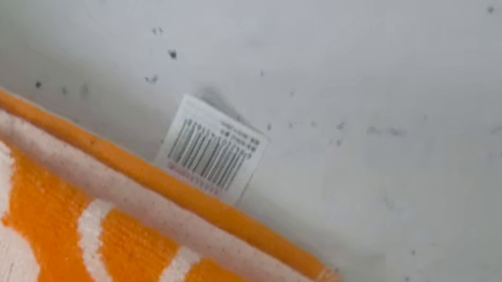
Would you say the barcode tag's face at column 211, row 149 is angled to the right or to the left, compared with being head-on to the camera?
To the left.

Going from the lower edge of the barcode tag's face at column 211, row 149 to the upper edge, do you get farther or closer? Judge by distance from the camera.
Farther.

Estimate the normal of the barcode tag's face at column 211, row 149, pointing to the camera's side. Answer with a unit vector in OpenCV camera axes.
(-0.22, -0.39, -0.90)

